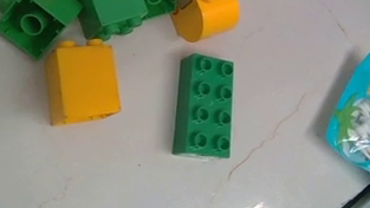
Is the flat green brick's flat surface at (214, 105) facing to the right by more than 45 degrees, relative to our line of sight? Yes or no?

No

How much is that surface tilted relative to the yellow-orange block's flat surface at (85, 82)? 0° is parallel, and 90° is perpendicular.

2 degrees

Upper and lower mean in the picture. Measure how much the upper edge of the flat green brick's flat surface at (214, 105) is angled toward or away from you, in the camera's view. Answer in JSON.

{"direction": "away", "degrees": 10}

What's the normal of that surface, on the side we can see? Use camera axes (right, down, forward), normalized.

(0.41, -0.15, -0.90)

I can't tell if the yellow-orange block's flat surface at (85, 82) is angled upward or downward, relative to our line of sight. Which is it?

Up

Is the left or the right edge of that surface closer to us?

The left edge

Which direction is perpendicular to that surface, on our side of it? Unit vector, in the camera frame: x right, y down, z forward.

(0.42, -0.13, -0.90)

